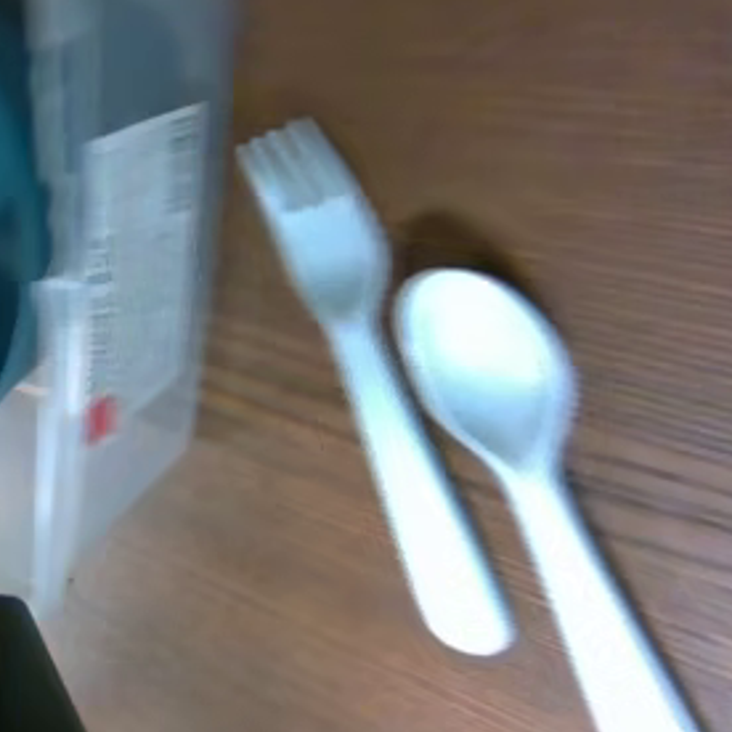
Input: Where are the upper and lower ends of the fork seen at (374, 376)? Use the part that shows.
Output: (284, 125) and (472, 656)
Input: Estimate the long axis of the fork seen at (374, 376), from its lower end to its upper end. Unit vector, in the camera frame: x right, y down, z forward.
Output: x=-0.29, y=-0.92, z=-0.27
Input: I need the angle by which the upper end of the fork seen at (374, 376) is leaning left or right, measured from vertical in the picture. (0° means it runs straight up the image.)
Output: left by 19 degrees
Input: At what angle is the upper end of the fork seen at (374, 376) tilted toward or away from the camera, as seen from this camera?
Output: toward the camera by 18 degrees
